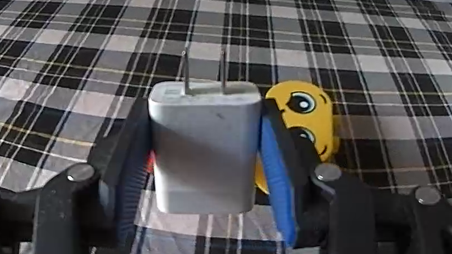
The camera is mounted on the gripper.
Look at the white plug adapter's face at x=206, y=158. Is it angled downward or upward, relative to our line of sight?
down
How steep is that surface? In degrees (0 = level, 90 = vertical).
72 deg
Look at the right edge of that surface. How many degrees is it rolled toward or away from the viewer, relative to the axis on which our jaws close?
toward by 2 deg
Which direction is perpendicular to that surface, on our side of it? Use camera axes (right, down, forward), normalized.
x=0.03, y=0.53, z=-0.85
